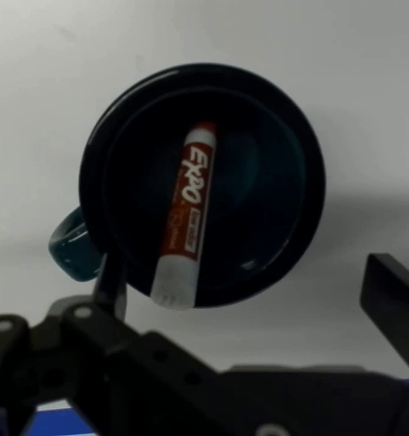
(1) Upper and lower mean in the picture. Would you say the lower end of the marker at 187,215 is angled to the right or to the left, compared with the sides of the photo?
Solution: left
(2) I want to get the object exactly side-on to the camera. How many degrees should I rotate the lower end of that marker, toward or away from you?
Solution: turn it away from me by 33°
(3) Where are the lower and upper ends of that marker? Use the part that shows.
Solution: 172,308 and 202,122
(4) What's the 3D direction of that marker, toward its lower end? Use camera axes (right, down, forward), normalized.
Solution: (-0.12, 0.84, -0.52)
